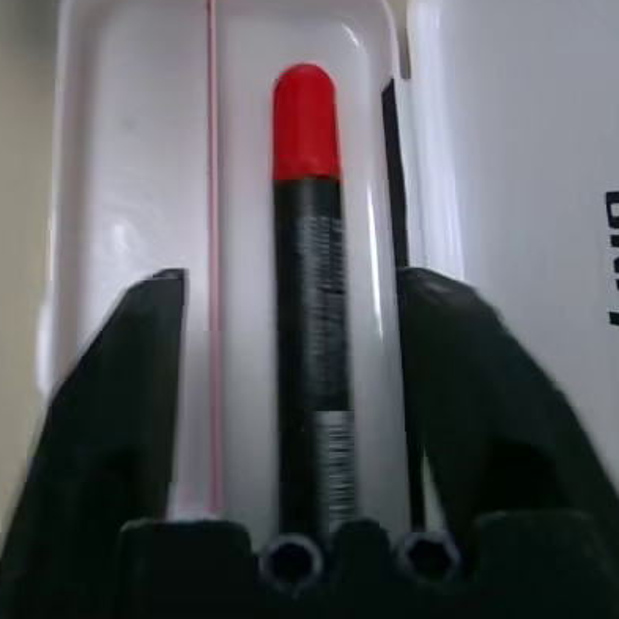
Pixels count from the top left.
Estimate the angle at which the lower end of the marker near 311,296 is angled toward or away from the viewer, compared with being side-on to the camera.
10° toward
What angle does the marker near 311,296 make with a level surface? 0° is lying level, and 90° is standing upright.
1°
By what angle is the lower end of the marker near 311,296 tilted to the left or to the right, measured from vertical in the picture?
1° right
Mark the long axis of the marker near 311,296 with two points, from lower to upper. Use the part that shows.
317,539 and 305,64
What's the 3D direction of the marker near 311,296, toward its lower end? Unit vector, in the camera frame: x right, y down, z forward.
(0.02, 0.99, -0.14)
